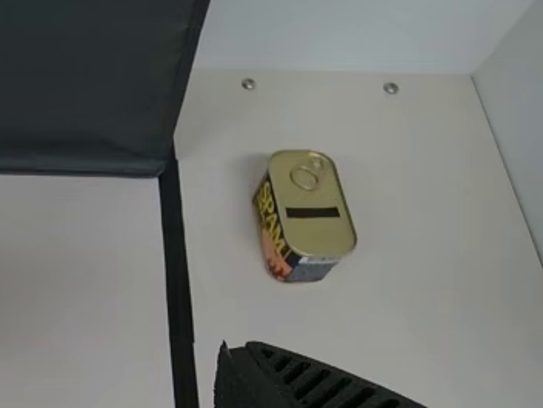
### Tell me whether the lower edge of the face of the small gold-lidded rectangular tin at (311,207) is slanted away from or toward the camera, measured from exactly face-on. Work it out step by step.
Normal (right, down, forward): x=0.30, y=-0.58, z=-0.76
Result: Toward the camera.

